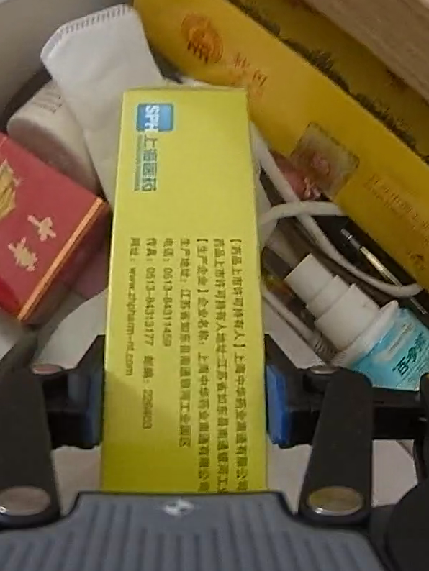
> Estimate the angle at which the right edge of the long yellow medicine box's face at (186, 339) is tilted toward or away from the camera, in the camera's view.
away from the camera by 1°
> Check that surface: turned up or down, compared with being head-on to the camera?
up
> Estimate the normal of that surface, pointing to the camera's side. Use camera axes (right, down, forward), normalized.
x=0.06, y=-0.38, z=-0.92
